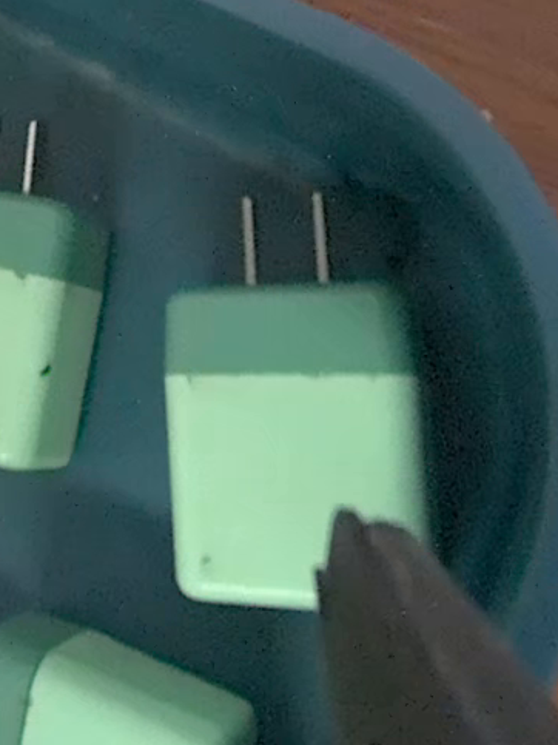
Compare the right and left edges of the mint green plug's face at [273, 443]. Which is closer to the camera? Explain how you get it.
Normal (right, down, forward): (-0.25, -0.04, -0.97)
Result: right
